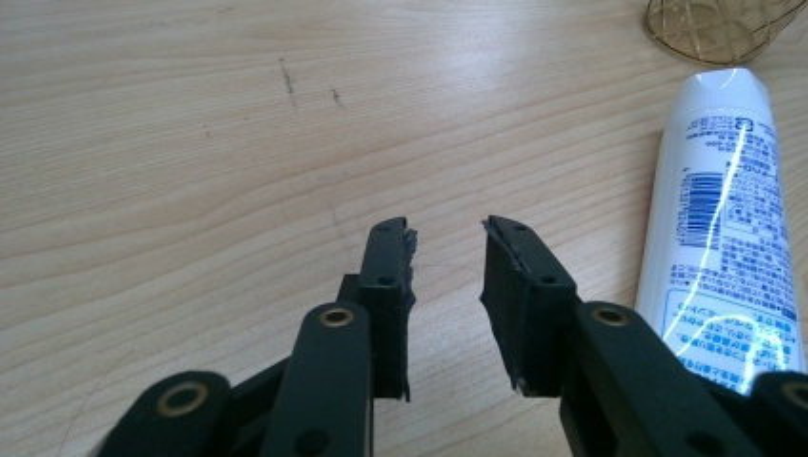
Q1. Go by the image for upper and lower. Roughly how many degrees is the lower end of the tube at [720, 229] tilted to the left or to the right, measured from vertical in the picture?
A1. 0 degrees

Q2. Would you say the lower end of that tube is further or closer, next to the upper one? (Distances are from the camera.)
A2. closer

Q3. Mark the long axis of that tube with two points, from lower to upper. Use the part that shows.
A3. [720, 388] and [720, 69]

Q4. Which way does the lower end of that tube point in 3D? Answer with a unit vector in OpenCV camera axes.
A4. [-0.28, 0.89, -0.37]

